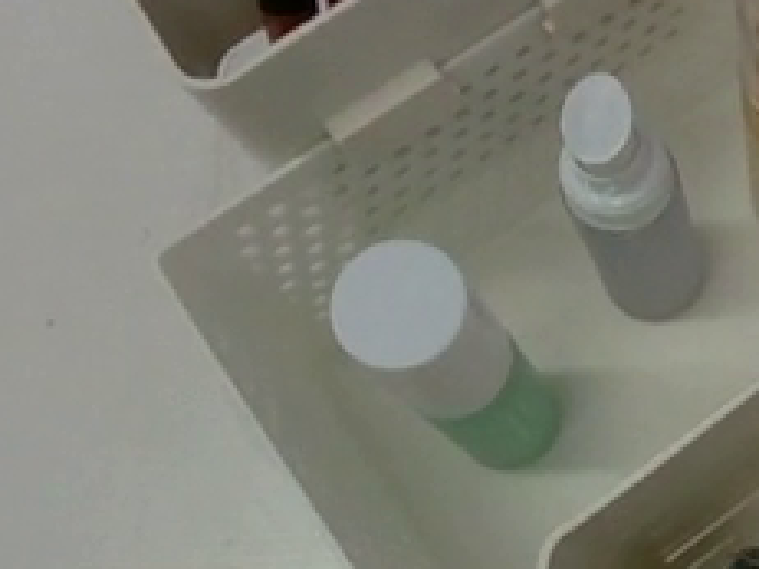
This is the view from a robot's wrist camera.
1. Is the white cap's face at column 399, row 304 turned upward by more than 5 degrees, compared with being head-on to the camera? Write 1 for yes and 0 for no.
1
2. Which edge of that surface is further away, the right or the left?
The left edge.
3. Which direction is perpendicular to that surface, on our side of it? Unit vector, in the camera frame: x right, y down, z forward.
(-0.30, -0.29, -0.91)
